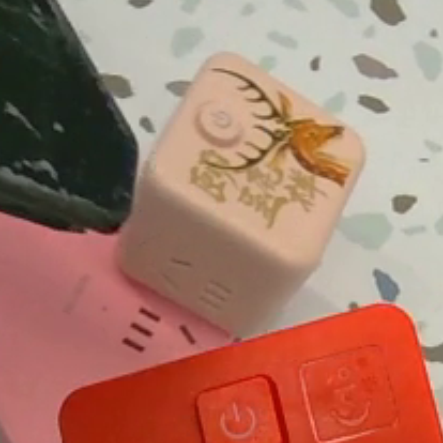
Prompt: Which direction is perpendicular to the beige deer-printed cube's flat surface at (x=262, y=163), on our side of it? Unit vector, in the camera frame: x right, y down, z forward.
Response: x=0.27, y=-0.48, z=-0.83

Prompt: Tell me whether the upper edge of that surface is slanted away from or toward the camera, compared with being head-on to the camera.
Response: away

